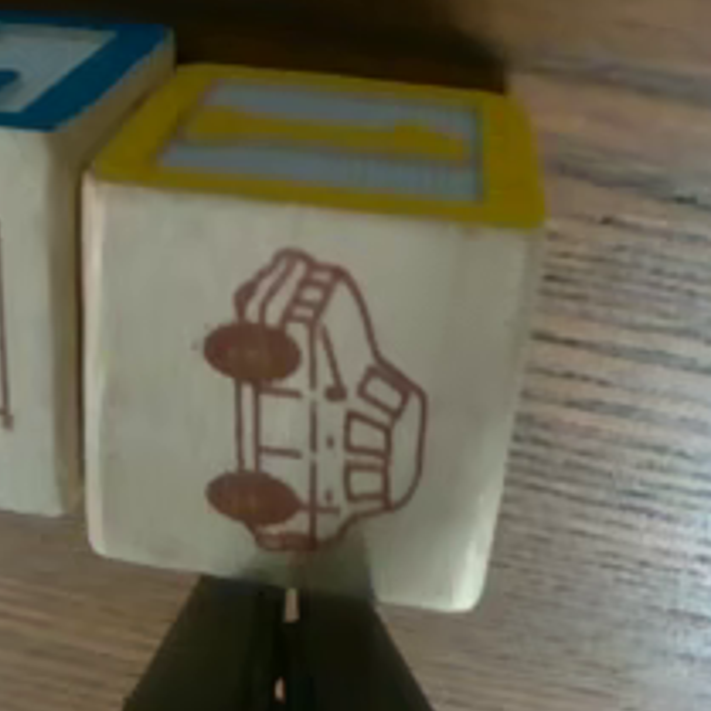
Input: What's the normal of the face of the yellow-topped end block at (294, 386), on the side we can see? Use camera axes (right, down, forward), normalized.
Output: [-0.08, 0.46, -0.88]
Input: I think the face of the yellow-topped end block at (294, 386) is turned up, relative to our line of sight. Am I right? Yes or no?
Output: No
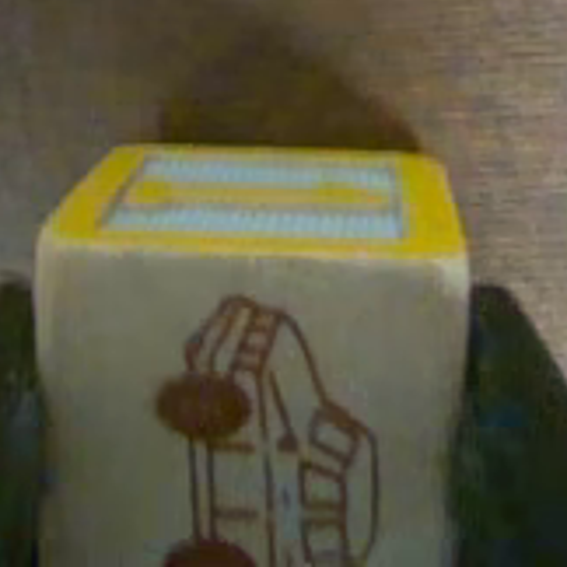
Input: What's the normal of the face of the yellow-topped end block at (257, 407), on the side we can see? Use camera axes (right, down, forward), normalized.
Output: [-0.04, 0.31, -0.95]
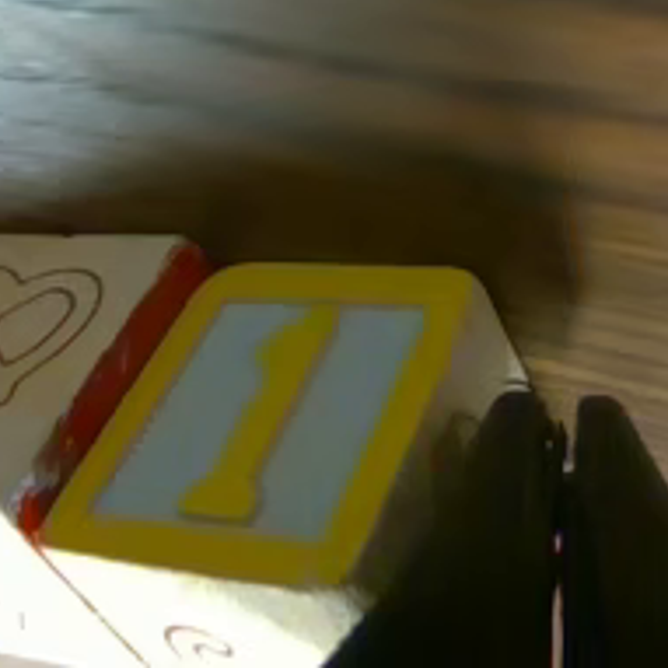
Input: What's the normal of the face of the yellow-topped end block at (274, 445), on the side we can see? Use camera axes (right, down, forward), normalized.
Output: [-0.41, -0.61, -0.68]
